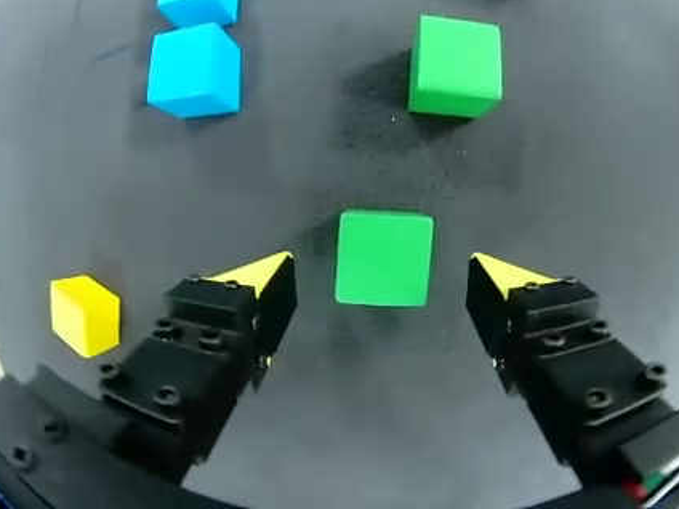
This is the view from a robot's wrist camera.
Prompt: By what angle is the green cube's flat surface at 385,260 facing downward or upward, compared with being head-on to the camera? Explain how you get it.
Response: Normal (right, down, forward): [-0.09, 0.20, -0.98]
Result: 12 degrees downward.

